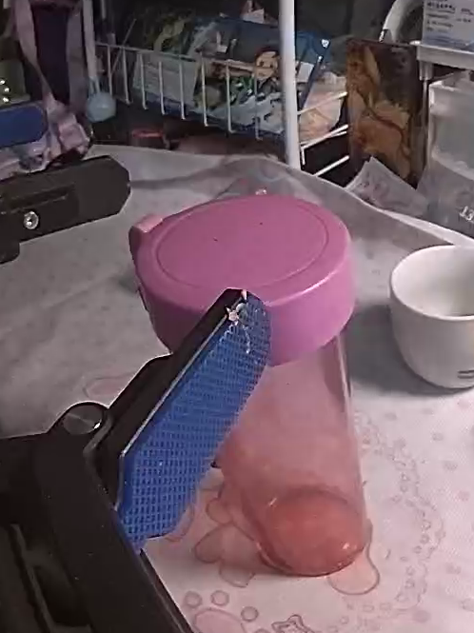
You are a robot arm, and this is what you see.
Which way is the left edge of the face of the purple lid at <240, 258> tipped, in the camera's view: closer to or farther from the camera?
Farther from the camera.

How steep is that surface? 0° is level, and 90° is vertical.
2 deg.

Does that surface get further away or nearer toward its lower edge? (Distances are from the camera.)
Nearer.

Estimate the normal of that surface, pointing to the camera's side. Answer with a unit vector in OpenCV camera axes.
(-0.16, -0.76, -0.62)

